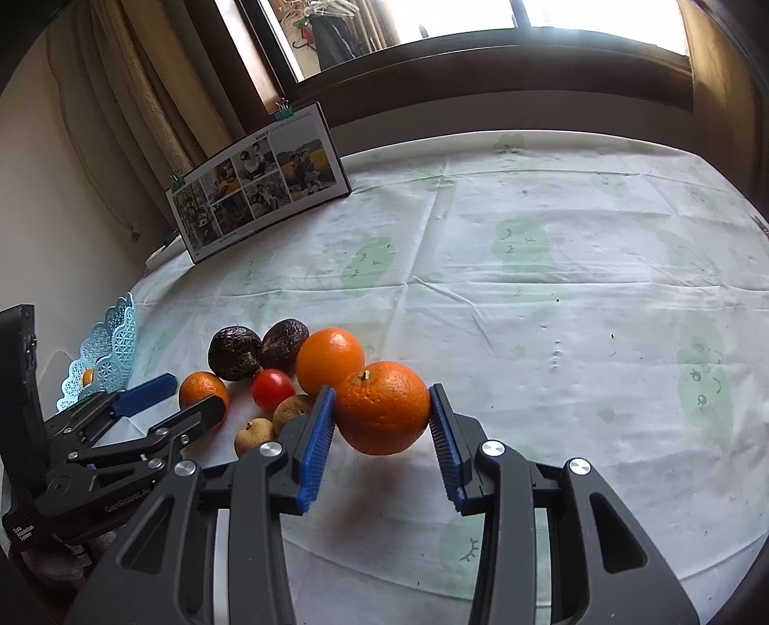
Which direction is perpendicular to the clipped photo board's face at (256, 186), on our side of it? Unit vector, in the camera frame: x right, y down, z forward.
(-0.03, 0.45, -0.89)
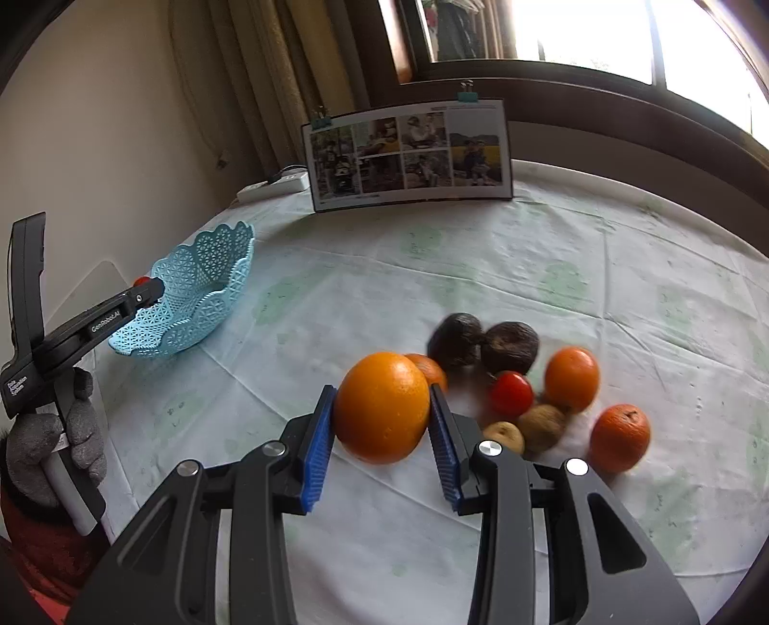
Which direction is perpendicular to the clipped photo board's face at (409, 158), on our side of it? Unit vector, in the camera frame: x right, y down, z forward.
(-0.25, 0.45, -0.86)
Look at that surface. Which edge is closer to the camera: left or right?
right
